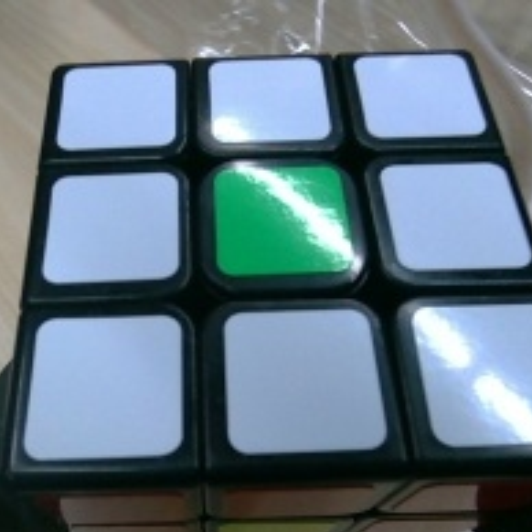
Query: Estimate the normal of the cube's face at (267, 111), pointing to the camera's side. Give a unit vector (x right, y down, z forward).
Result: (0.06, -0.53, -0.85)
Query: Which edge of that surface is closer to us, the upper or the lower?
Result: The lower edge.
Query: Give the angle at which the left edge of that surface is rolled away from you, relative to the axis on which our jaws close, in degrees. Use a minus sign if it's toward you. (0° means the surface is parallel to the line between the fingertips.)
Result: 2
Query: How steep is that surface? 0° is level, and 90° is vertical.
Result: 5°.
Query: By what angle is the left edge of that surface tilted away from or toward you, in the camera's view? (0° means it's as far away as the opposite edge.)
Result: 4° toward me.
